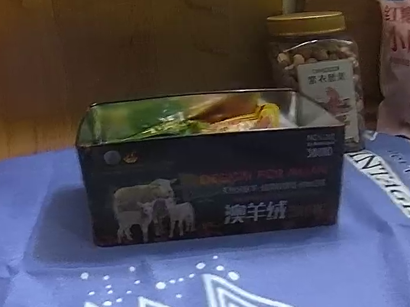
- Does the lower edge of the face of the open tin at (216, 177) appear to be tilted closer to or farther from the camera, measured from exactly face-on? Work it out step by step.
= Normal (right, down, forward): x=0.16, y=0.35, z=-0.92
Result: farther
